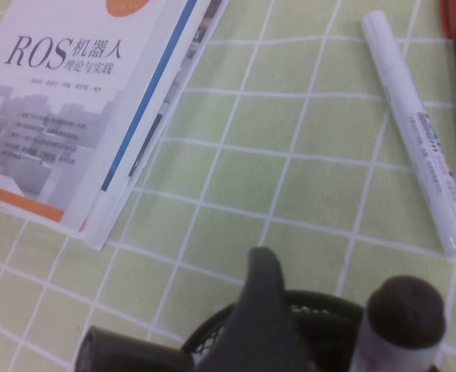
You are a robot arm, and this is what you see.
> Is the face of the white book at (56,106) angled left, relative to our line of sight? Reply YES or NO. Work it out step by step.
Normal (right, down, forward): (-0.40, -0.38, -0.83)
Result: YES
